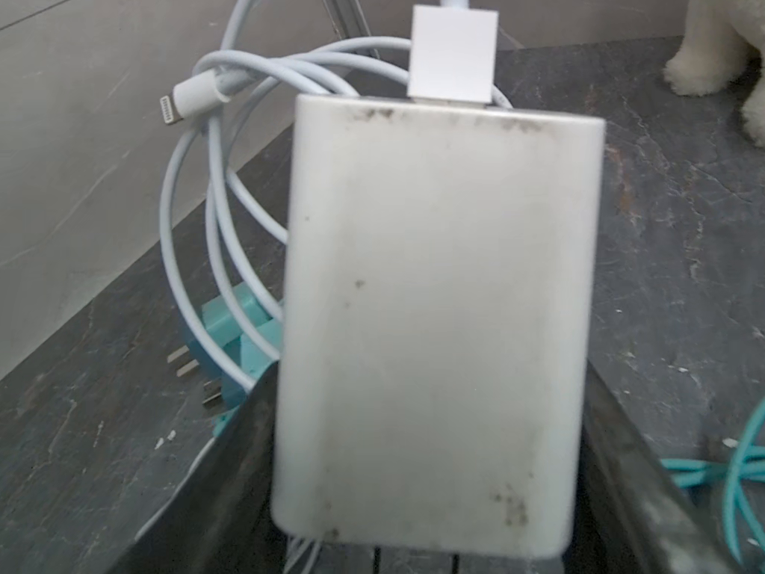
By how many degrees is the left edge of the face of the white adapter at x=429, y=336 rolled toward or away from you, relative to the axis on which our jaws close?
1 deg away

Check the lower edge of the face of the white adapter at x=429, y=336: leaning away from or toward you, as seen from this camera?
away

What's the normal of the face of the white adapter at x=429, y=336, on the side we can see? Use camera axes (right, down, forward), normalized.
x=-0.10, y=0.32, z=-0.94

